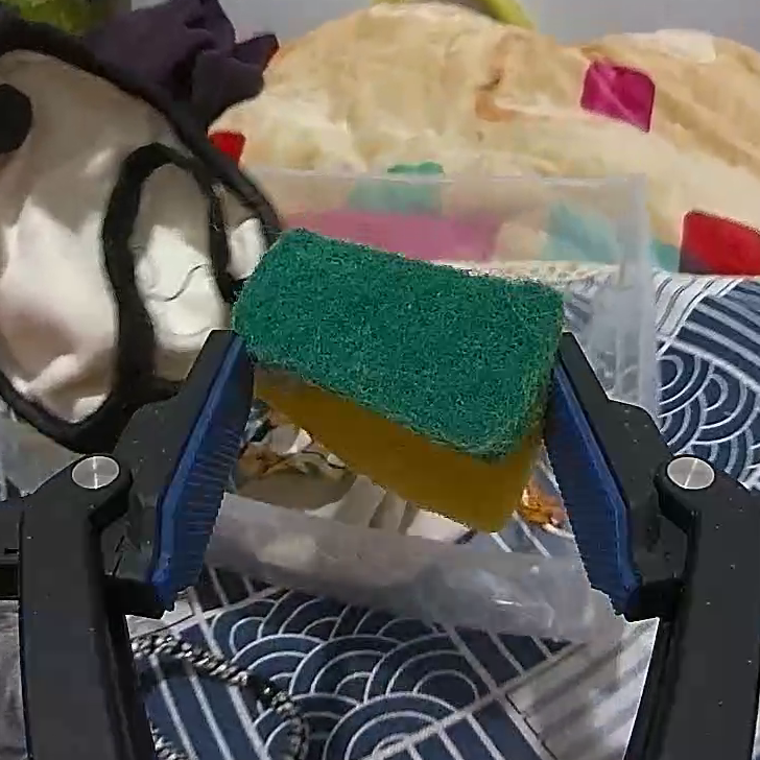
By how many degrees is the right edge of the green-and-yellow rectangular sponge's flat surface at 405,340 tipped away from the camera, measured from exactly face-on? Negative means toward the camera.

-9

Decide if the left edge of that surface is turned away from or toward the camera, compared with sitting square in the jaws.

Away from the camera.

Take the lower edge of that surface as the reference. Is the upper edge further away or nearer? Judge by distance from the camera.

Further away.

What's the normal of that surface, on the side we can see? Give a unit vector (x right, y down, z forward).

(-0.17, -0.43, -0.89)

